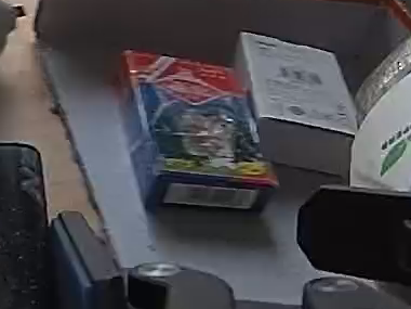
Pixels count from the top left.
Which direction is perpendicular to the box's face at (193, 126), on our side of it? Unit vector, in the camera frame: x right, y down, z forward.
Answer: [0.35, -0.72, -0.60]
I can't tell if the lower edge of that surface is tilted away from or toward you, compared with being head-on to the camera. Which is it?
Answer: Toward me.
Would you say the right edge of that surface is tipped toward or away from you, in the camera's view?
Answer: Away from me.
